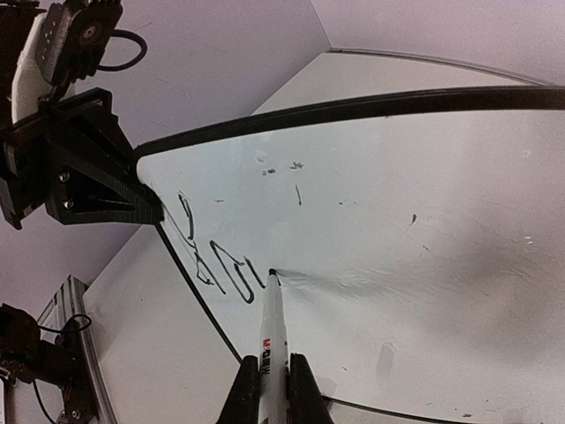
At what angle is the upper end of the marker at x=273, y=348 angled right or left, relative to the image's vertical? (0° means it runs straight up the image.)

0°.

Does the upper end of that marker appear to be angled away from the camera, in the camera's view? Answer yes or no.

Yes.

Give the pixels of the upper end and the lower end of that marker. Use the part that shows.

x=273, y=274 and x=273, y=423

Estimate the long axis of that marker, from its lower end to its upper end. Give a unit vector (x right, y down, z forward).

[-0.02, -0.39, 0.92]

